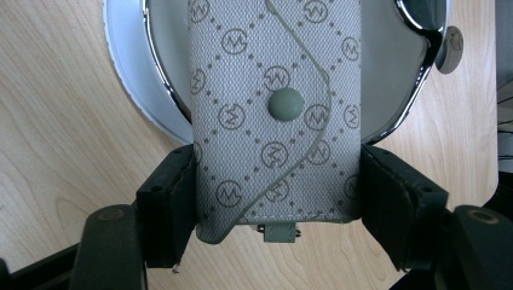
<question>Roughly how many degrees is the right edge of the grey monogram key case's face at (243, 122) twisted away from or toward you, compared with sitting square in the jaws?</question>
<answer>Away by 2 degrees.</answer>
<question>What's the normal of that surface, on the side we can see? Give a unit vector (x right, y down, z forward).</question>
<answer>[0.05, 0.08, -1.00]</answer>
